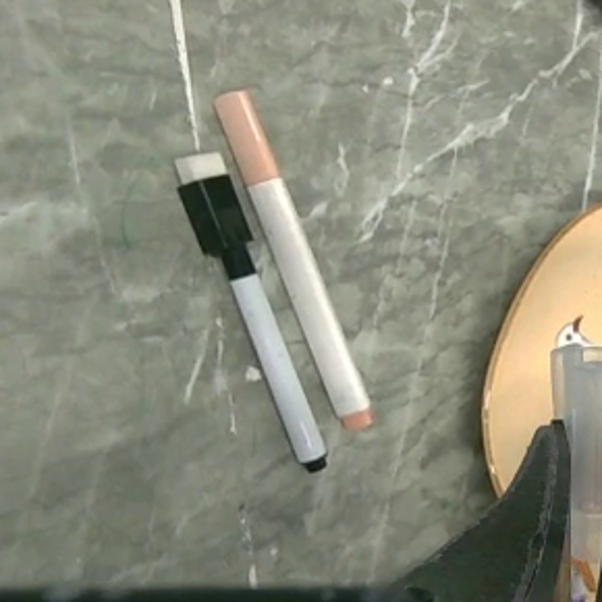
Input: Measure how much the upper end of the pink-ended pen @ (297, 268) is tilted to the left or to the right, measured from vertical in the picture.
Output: to the left by 22 degrees
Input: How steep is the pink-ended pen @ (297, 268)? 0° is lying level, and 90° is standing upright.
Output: 0 degrees
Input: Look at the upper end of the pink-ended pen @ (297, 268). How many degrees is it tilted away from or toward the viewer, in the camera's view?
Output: toward the viewer by 1 degree
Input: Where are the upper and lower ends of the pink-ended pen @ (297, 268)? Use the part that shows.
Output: (228, 93) and (361, 428)
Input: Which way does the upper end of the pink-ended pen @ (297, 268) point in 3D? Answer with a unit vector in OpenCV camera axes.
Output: [-0.34, -0.94, -0.06]
